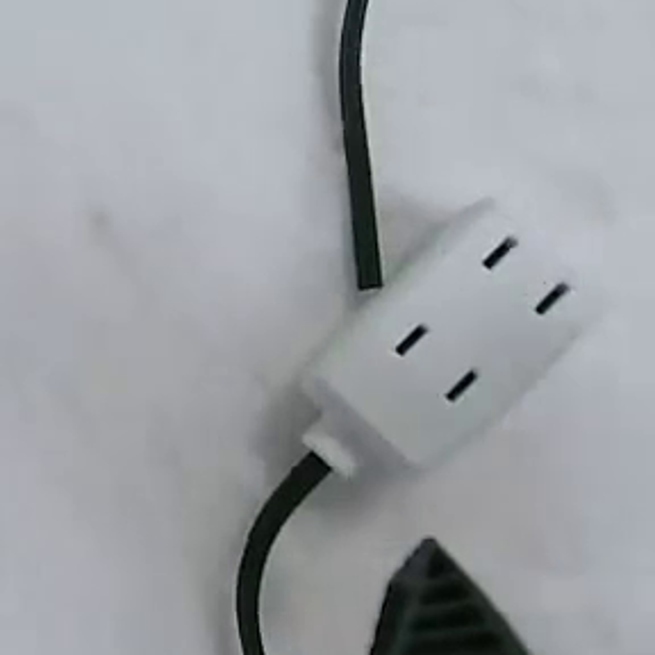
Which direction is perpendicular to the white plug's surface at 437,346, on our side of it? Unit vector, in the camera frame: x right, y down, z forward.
[0.20, -0.01, -0.98]

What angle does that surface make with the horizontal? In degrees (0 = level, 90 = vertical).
3 deg

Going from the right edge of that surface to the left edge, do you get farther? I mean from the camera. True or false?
false

